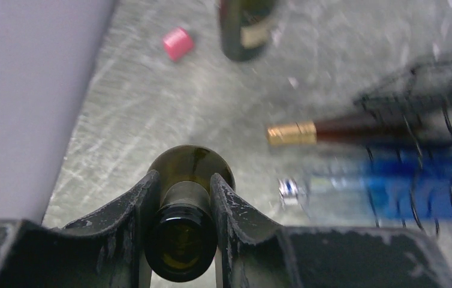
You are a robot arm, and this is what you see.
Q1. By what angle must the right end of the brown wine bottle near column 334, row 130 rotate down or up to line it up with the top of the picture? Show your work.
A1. Ends: right column 421, row 121; left column 267, row 137
Result: Turn it down by 6°

